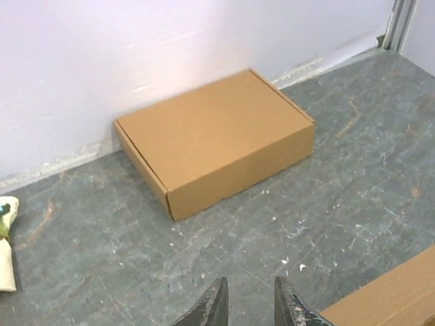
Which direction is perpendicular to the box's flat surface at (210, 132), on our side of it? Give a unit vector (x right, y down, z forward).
x=-0.06, y=-0.71, z=-0.70

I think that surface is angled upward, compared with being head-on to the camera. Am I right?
Yes

